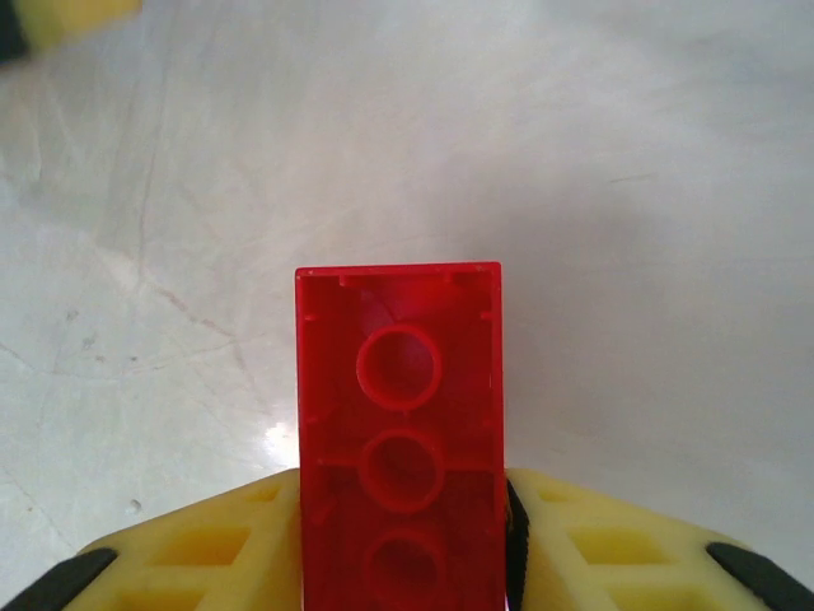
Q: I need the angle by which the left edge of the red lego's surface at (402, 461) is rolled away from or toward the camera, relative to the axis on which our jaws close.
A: 6 degrees away
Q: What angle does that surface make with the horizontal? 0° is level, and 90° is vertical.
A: 9 degrees
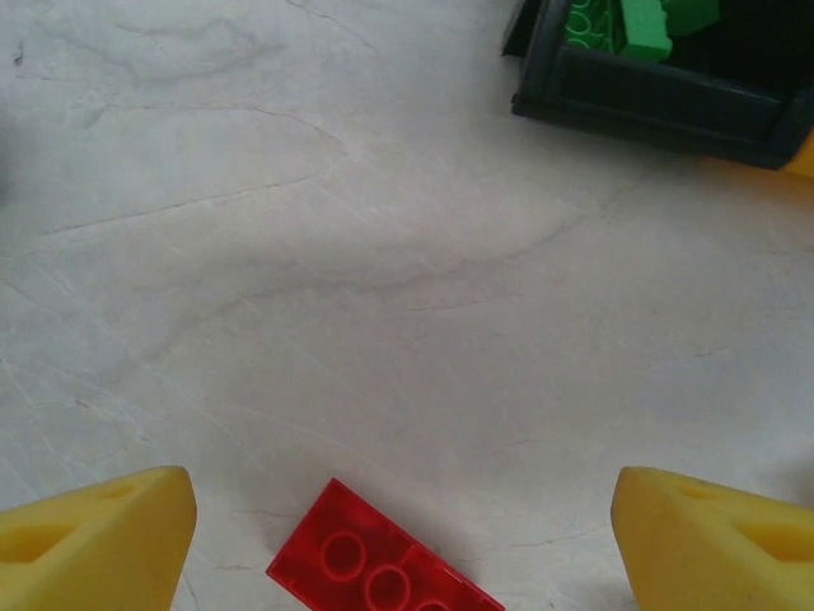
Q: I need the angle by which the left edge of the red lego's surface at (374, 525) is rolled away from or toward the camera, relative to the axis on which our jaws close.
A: 11 degrees toward
